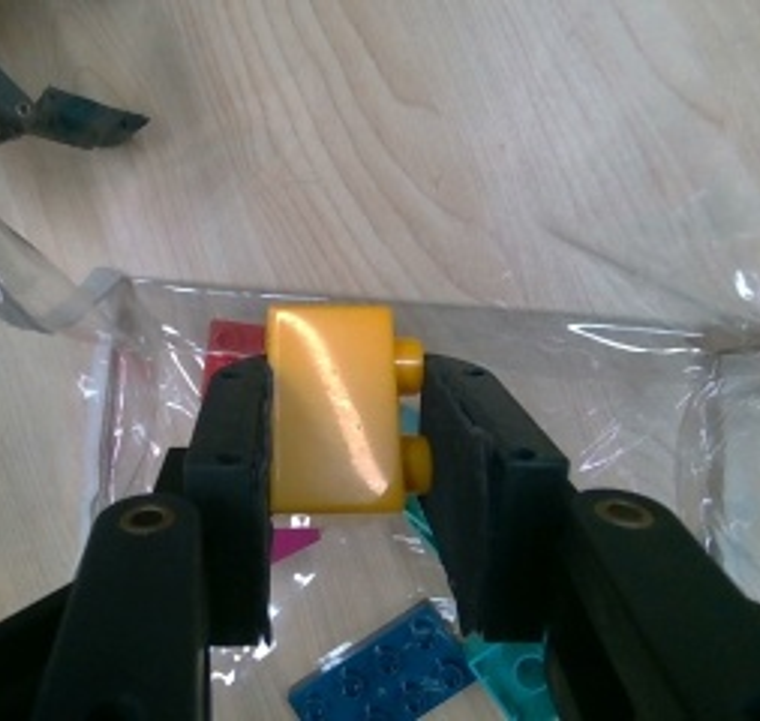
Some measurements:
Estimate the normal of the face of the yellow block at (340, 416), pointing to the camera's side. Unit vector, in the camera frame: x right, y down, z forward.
[0.04, -0.25, -0.97]

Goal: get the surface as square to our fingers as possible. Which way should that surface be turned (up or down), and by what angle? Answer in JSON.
{"turn": "down", "degrees": 33}

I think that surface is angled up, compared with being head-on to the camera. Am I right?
yep

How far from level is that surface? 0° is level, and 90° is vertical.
11 degrees

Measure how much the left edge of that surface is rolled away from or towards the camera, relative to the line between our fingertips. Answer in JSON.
{"direction": "away", "degrees": 6}

